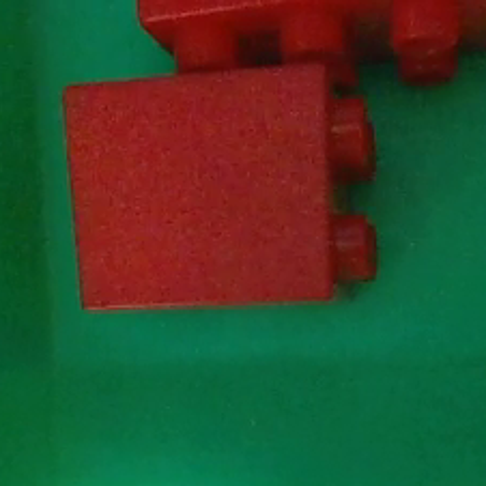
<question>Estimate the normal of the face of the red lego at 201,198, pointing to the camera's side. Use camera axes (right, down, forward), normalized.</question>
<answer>(-0.22, -0.09, -0.97)</answer>
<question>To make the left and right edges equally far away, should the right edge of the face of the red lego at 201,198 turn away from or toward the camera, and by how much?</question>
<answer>turn it away from the camera by 16 degrees</answer>
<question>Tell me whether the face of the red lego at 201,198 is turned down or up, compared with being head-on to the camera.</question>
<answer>up</answer>
